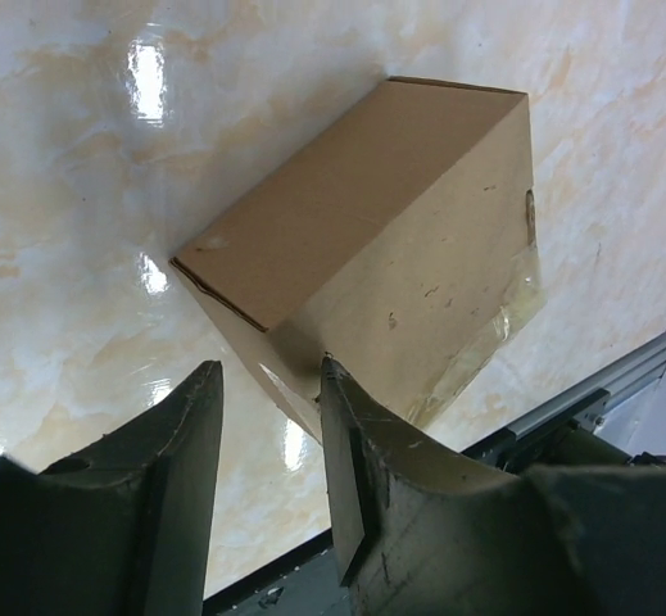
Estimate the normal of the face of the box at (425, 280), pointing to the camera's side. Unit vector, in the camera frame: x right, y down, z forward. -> x=0.65, y=0.41, z=-0.65
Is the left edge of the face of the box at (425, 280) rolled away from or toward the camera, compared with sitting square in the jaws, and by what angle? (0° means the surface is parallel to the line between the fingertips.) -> Toward the camera by 35 deg.
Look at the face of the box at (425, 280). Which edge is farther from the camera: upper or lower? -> The lower edge.
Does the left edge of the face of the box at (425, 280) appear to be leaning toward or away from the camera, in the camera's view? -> Toward the camera.
